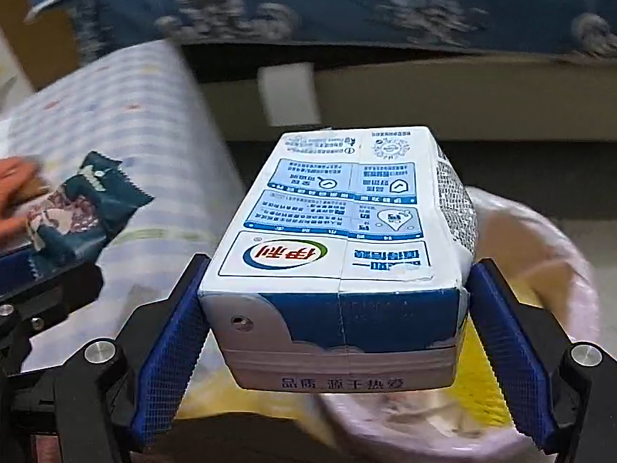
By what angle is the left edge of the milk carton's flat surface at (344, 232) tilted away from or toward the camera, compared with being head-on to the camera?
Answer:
Away by 3°
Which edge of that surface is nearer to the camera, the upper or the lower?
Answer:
Lower
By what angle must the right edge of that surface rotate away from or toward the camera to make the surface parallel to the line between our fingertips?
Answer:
Turn it away from the camera by 2°
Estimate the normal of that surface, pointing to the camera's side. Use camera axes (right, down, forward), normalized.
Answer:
[-0.07, -0.83, -0.55]
